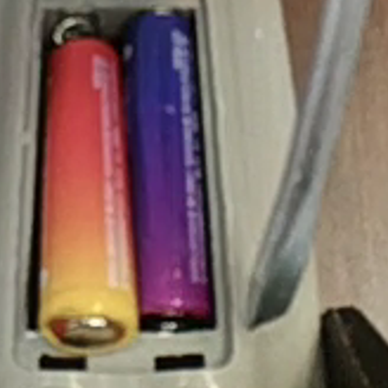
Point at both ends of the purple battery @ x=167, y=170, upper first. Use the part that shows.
x=159, y=12 and x=174, y=327
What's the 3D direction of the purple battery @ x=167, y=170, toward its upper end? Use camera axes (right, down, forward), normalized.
[-0.06, -0.91, 0.41]
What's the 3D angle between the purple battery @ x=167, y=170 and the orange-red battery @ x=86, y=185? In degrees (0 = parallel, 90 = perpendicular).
6°
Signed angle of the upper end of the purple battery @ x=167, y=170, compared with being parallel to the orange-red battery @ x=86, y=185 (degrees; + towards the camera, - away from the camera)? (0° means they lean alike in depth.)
6
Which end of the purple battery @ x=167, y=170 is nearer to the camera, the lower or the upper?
lower
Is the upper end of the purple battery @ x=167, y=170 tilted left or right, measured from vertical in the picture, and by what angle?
3° left
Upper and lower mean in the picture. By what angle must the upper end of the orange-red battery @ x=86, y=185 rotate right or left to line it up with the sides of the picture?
turn it 1° right
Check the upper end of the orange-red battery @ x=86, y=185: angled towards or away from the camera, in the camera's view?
away
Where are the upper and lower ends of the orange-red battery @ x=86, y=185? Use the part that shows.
x=84, y=17 and x=89, y=353
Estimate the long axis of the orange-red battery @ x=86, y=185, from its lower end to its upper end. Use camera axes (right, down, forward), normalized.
[-0.10, -0.86, 0.50]
